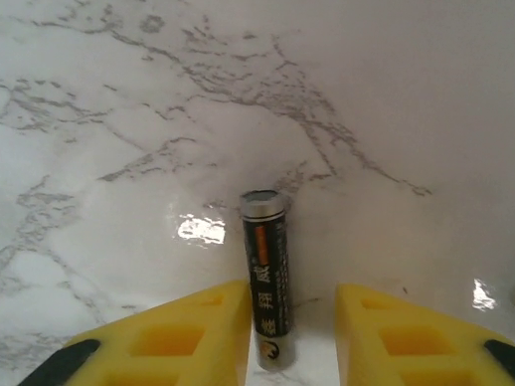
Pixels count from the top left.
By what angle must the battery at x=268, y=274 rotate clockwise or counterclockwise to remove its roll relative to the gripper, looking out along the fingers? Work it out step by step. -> Ends: upper x=260, y=190; lower x=276, y=370
Axis, lower to upper (right, down, forward): [-0.08, -0.94, -0.33]
Fingers: [0.09, -0.51, 0.86]
Result: turn it 3 degrees clockwise
